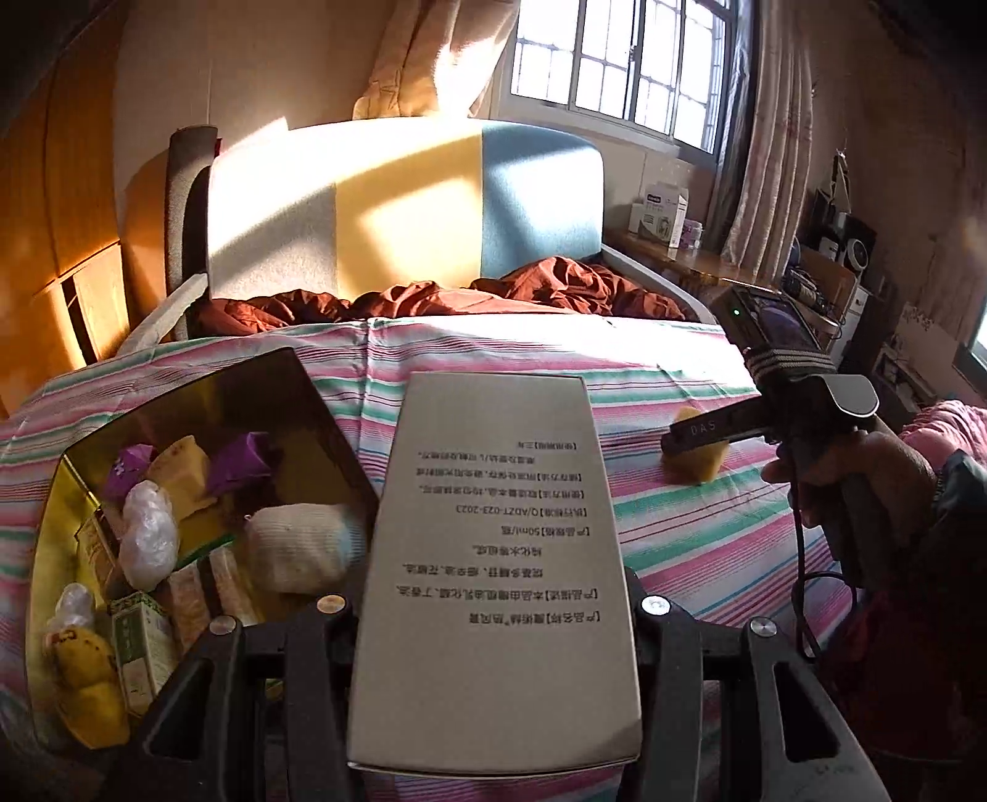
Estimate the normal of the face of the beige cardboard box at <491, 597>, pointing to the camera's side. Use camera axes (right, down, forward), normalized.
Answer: [0.07, -0.76, -0.65]
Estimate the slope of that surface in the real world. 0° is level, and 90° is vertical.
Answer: 5 degrees
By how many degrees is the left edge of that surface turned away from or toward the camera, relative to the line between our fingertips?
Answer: toward the camera by 3 degrees
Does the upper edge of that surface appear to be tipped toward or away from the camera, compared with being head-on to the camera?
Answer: away from the camera
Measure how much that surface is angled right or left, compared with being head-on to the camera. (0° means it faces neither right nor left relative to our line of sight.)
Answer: right by 4 degrees
